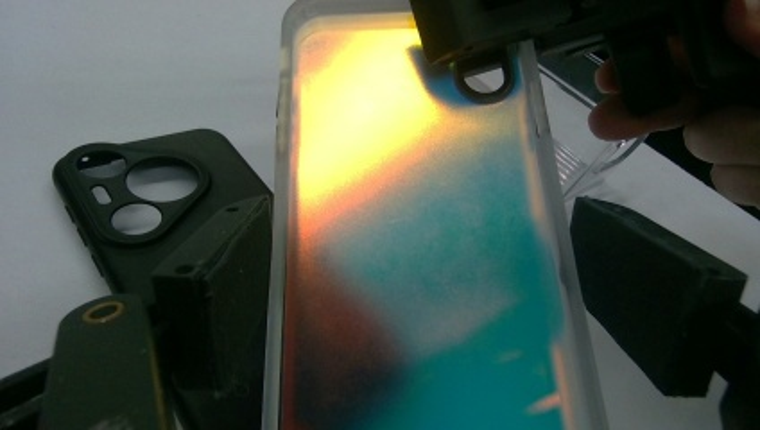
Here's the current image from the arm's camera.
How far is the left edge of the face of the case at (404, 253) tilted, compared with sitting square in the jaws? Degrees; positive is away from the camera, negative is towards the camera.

2

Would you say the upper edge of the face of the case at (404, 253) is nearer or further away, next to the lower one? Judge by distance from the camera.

Further away

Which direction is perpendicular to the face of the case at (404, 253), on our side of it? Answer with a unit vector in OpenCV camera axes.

[-0.03, -0.30, -0.95]

